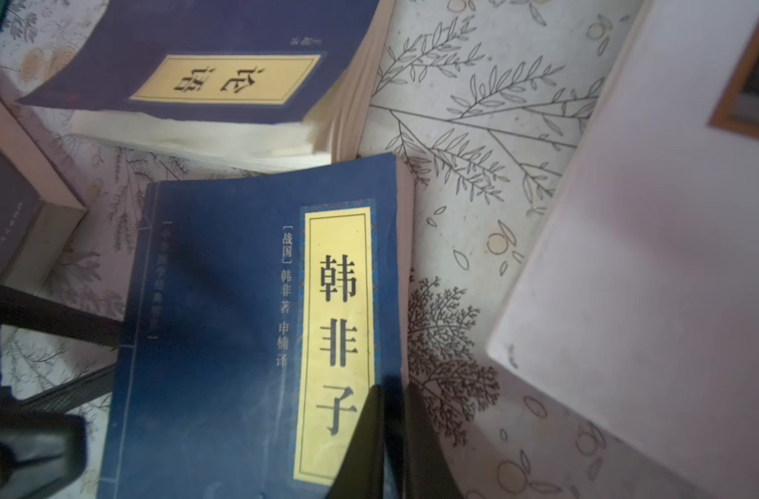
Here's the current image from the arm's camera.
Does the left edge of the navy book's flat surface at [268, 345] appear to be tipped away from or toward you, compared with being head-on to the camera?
away

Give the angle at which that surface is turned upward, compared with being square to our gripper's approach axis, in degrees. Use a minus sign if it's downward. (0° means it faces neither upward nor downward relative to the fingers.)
36

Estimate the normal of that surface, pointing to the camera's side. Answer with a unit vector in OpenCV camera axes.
[-0.34, -0.13, -0.93]

